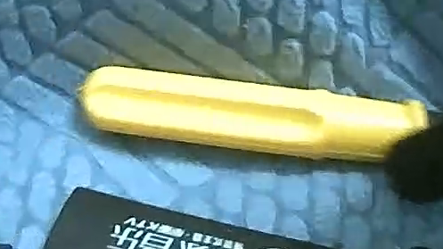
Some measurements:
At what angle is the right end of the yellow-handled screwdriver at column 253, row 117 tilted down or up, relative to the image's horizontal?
7° down
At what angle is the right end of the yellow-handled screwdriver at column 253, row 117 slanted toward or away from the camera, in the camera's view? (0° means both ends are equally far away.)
4° away
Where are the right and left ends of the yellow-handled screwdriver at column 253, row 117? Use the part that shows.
column 427, row 139 and column 78, row 94
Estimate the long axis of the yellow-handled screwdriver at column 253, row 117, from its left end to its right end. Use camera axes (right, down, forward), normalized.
(0.99, 0.13, 0.02)
